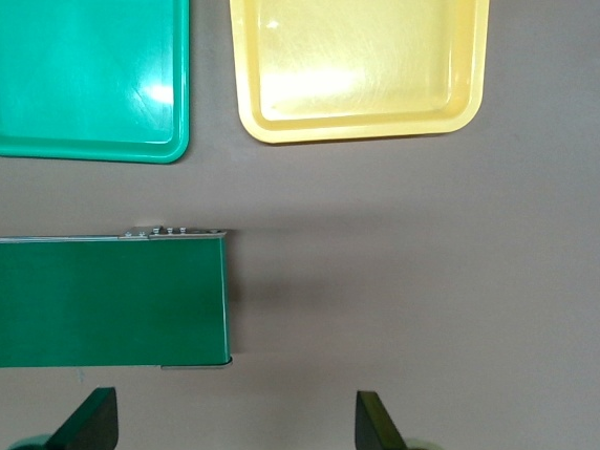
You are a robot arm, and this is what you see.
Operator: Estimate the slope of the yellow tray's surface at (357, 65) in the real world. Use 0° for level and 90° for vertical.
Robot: 1 degree
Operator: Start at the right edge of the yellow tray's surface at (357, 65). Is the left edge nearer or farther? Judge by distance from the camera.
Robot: nearer
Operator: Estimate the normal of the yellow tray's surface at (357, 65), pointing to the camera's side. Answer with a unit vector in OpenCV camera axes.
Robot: [0.08, 0.18, -0.98]
